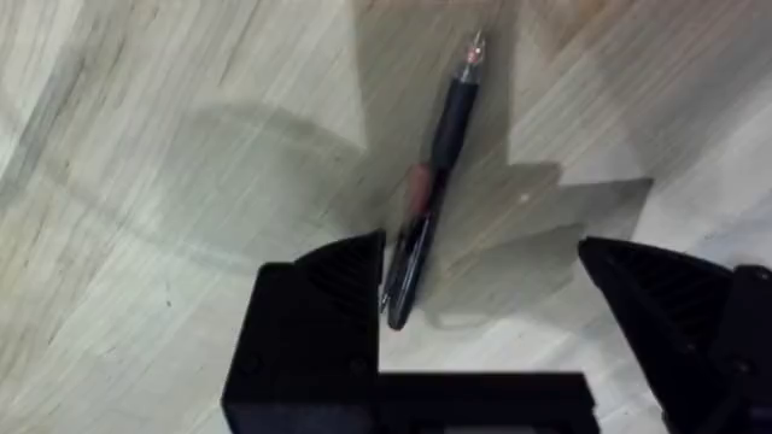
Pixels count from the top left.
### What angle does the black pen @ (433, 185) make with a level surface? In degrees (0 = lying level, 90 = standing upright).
0°

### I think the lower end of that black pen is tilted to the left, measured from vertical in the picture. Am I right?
Yes

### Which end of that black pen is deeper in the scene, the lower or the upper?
Lower

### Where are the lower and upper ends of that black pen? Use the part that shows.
(388, 327) and (482, 32)

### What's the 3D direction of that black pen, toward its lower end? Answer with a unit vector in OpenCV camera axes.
x=-0.23, y=0.84, z=0.48

